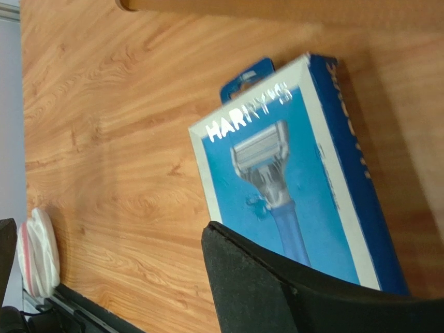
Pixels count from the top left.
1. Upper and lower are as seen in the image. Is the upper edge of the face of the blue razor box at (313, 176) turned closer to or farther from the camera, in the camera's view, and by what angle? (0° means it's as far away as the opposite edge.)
Closer by 3°
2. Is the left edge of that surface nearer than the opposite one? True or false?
False
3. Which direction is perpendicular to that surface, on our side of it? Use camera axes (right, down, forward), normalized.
[-0.71, 0.02, -0.71]
